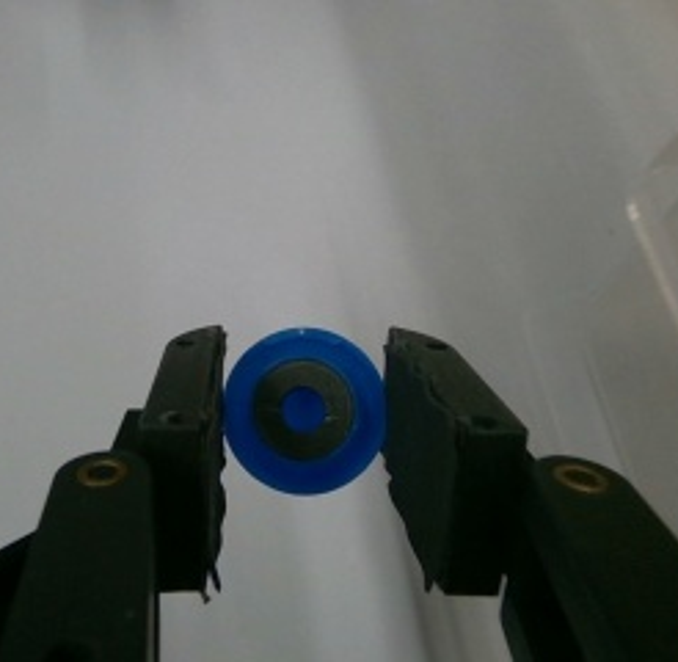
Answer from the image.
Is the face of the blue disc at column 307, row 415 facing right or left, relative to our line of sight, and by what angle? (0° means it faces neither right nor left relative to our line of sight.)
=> Right by 3 deg.
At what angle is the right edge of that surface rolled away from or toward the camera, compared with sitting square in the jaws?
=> Toward by 3 deg.
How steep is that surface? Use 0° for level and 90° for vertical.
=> 13 deg.
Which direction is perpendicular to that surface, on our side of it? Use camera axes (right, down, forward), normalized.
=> x=0.11, y=-0.11, z=-0.99
